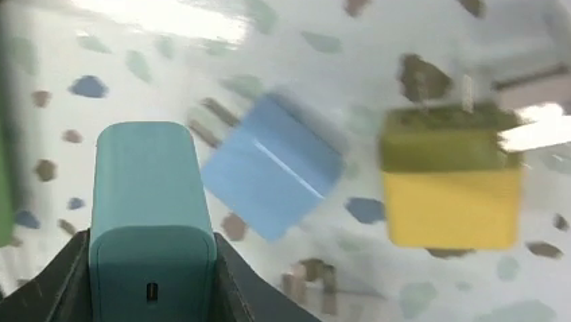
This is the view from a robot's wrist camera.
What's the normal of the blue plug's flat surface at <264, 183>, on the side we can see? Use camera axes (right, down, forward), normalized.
x=-0.23, y=0.39, z=-0.89
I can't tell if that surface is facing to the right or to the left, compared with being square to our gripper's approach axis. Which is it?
left
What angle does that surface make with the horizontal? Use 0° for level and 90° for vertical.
2°
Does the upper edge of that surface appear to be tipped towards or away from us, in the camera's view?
towards
